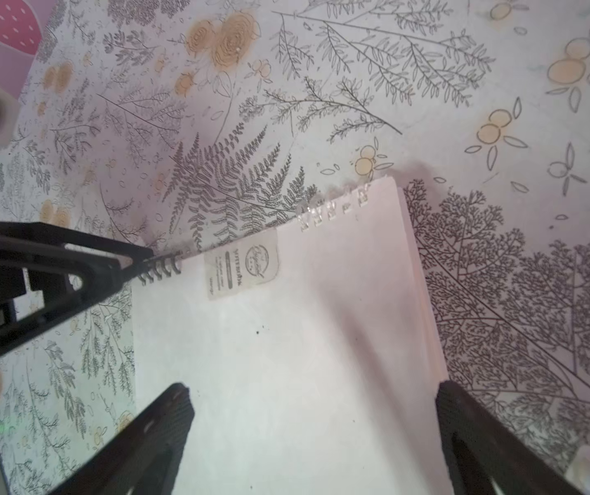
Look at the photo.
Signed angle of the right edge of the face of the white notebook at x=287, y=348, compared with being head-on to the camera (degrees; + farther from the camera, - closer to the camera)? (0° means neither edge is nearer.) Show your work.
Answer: Normal (right, down, forward): x=-0.51, y=-0.18, z=-0.84
Result: -32
